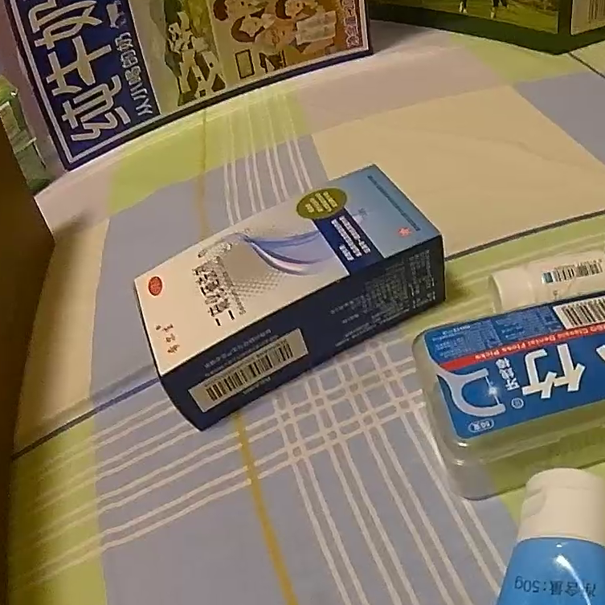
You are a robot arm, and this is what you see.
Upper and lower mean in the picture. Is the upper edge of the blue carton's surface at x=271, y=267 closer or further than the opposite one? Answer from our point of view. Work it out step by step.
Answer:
Normal (right, down, forward): [-0.23, -0.68, -0.69]
Result: further
